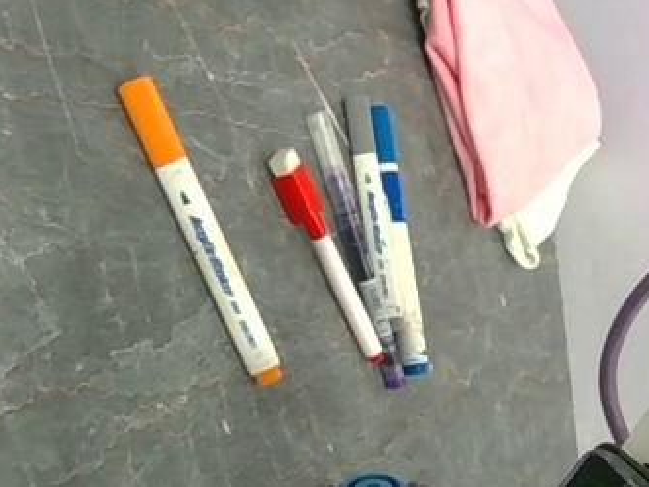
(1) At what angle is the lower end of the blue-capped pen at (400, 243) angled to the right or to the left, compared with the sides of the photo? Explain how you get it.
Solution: Ends: lower (418, 375); upper (381, 103)
Result: to the right by 8 deg
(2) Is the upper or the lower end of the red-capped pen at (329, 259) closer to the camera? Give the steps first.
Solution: Ends: lower (377, 363); upper (279, 152)
Axis, upper to lower (right, down, forward): [0.39, 0.84, 0.37]
Result: the upper end
